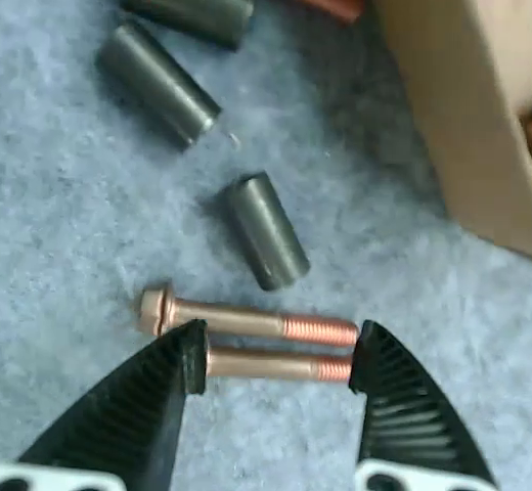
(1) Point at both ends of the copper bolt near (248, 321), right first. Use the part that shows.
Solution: (358, 337) and (140, 306)
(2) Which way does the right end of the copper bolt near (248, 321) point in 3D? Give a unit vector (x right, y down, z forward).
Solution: x=0.95, y=0.17, z=0.25
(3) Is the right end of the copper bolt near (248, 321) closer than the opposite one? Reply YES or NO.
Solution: NO
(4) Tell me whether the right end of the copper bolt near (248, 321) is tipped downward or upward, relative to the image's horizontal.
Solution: Downward
